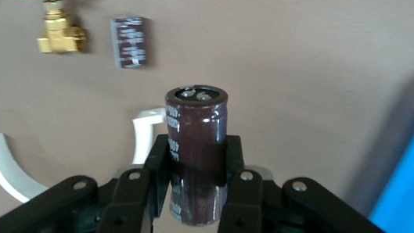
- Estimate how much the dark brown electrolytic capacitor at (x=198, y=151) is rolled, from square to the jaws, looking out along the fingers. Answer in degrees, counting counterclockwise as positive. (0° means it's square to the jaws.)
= 0
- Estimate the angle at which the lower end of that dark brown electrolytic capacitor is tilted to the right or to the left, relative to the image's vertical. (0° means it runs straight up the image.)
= Right by 2°
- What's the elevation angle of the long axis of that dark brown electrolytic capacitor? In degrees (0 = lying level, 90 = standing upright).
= 1°
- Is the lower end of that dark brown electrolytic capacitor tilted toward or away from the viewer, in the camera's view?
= Away
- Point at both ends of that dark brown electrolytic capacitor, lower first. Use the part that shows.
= (x=200, y=226) and (x=195, y=85)
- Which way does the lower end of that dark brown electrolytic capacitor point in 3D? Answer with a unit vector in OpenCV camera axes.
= x=0.03, y=0.93, z=0.35
